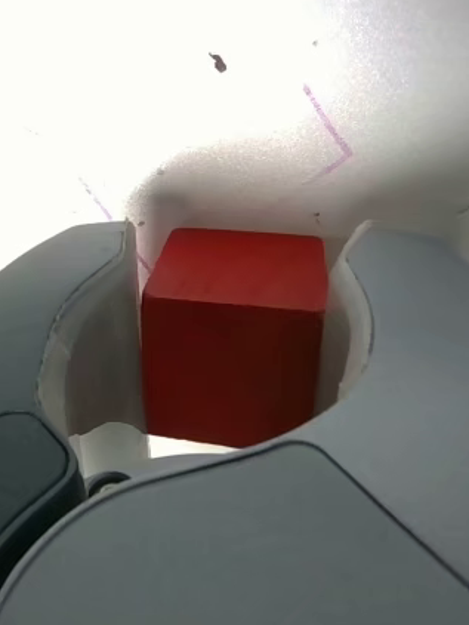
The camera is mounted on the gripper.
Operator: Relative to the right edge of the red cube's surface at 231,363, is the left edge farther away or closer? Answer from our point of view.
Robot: farther away
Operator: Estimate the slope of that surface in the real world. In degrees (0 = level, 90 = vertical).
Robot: 6 degrees
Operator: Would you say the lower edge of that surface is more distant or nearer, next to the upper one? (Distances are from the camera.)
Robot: more distant
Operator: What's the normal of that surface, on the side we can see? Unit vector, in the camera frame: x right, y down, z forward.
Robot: x=-0.12, y=0.41, z=-0.90
